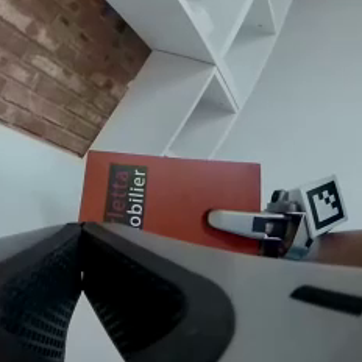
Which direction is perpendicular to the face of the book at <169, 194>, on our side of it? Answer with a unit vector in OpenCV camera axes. (0.22, -0.06, -0.97)
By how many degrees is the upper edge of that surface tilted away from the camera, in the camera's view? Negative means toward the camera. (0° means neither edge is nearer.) 0
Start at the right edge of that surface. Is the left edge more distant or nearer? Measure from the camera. nearer
